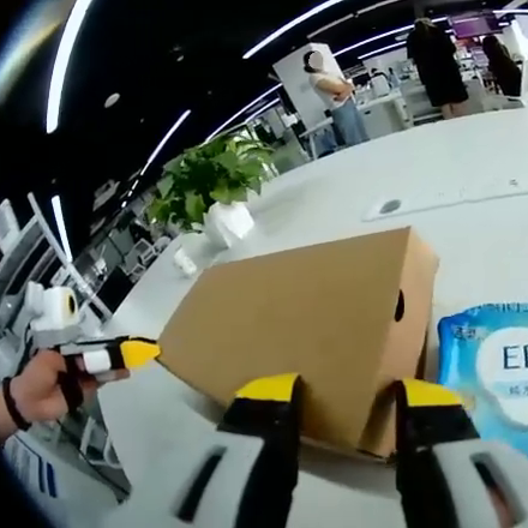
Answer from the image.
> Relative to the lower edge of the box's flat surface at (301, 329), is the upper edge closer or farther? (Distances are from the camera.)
farther
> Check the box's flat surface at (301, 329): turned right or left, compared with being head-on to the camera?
left
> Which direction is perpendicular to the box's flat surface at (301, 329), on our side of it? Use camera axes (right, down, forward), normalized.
[-0.61, -0.66, -0.44]
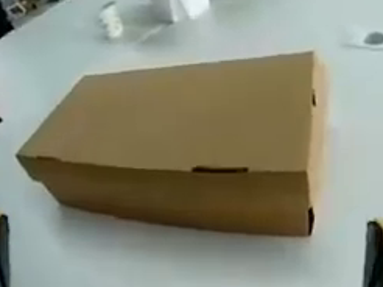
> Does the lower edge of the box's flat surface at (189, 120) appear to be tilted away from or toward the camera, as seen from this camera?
toward
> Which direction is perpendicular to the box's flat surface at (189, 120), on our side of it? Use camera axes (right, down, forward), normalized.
[-0.30, -0.71, -0.64]
